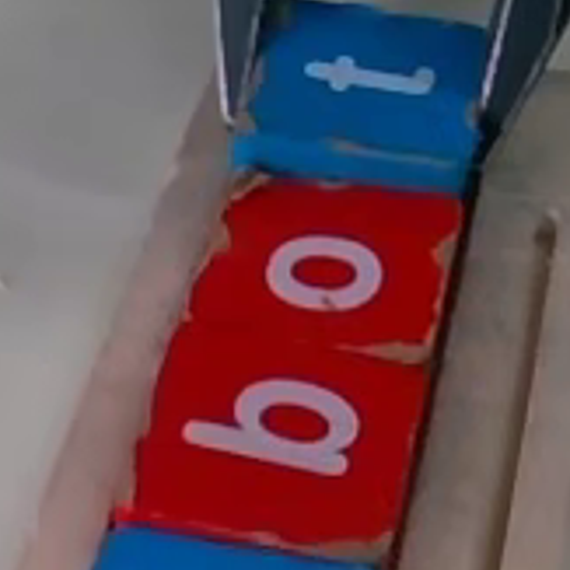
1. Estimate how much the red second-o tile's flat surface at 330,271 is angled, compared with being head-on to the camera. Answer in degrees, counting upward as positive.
49
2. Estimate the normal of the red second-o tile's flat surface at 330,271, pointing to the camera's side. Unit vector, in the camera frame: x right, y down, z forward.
(0.09, -0.74, -0.66)
